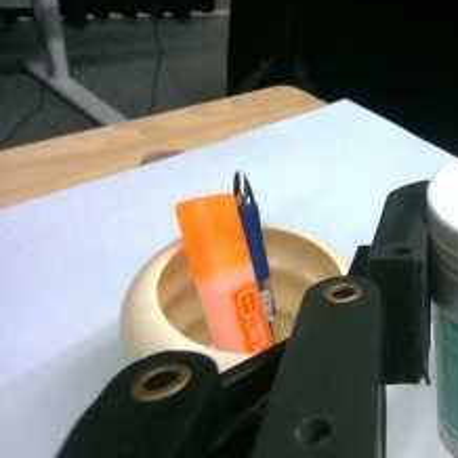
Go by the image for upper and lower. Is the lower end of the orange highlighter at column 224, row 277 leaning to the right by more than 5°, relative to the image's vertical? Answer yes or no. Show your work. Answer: Ends: lower column 246, row 356; upper column 202, row 198
Result: Yes.
